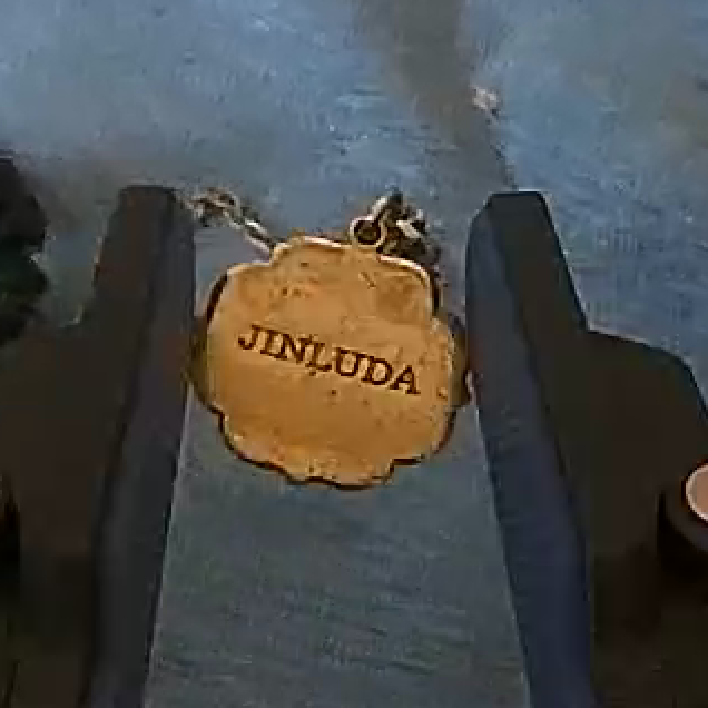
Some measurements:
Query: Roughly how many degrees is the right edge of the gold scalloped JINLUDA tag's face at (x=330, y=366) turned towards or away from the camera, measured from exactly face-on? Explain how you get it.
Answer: Normal (right, down, forward): x=-0.06, y=-0.09, z=-0.99
Result: 4° towards the camera
